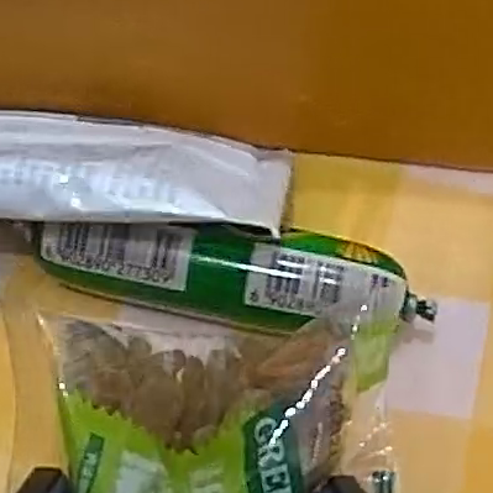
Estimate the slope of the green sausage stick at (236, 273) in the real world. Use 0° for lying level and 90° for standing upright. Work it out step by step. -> Ends: right (438, 291); left (34, 256)
Axis, left to right (right, down, forward): x=0.98, y=0.08, z=-0.16
Up: x=0.00, y=-0.54, z=-0.84
Result: 5°
